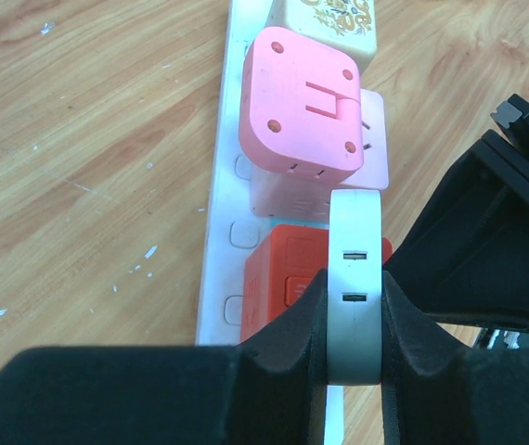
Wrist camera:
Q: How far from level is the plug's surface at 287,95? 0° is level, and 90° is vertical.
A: 5 degrees
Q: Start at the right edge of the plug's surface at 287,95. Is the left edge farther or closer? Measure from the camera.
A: closer
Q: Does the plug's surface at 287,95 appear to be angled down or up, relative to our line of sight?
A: up
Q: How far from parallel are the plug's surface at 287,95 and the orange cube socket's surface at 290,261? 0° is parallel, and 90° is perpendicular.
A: 3 degrees
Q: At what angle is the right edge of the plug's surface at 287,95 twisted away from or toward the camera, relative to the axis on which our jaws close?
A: away from the camera by 31 degrees
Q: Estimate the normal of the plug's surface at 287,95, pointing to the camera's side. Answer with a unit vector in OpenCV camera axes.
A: [0.31, -0.27, -0.91]
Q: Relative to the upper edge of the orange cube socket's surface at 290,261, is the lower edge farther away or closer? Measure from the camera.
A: closer
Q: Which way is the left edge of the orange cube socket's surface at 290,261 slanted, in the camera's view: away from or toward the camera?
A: toward the camera
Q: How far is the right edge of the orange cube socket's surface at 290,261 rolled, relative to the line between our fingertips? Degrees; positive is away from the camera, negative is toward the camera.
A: 28
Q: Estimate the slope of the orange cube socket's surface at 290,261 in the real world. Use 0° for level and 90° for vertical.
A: 3 degrees
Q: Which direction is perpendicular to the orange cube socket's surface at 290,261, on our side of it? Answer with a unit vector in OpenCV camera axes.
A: [0.26, -0.28, -0.93]
